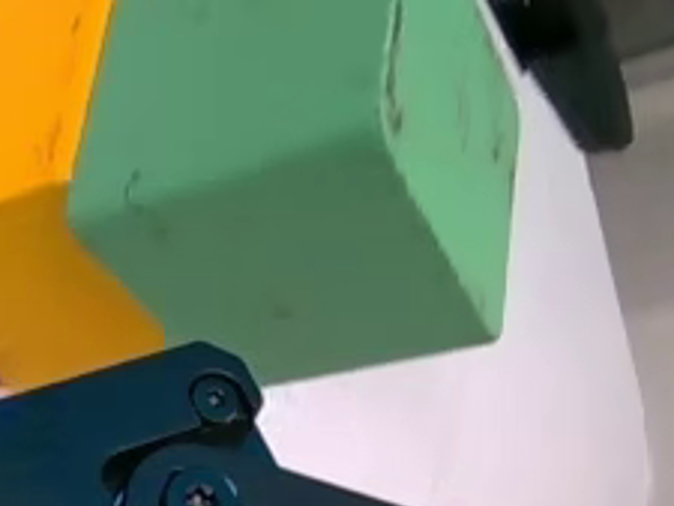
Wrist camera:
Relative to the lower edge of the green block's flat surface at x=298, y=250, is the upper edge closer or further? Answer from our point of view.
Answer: Closer.
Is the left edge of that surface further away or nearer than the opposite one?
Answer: Further away.
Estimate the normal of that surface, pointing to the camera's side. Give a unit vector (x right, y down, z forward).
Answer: [-0.11, 0.81, -0.57]
